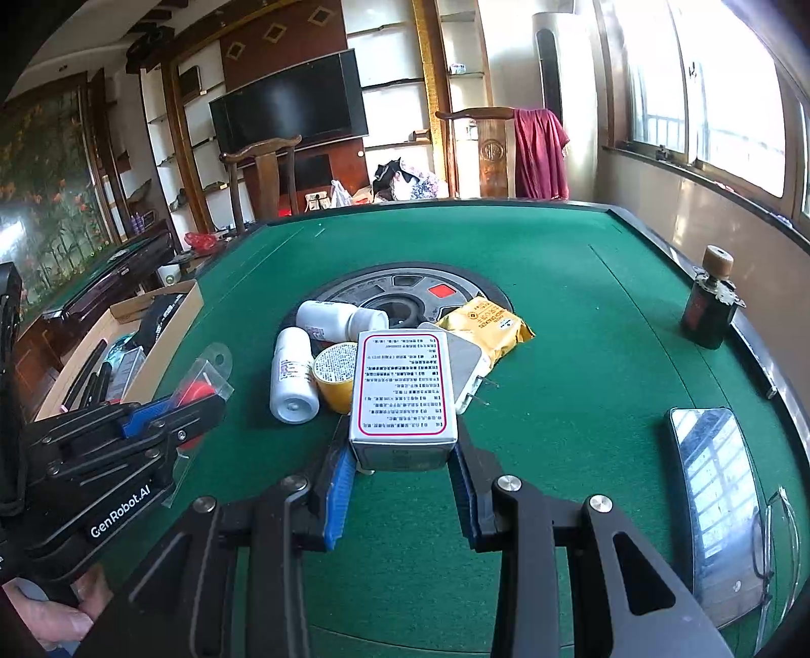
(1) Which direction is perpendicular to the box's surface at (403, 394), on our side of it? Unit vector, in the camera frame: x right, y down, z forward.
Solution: [-0.04, -0.65, -0.75]
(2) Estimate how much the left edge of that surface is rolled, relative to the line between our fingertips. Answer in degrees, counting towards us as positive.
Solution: -3
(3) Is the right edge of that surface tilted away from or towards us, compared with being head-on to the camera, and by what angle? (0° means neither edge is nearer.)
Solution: towards by 3 degrees
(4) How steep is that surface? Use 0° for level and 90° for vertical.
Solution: 13 degrees
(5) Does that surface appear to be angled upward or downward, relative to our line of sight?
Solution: up
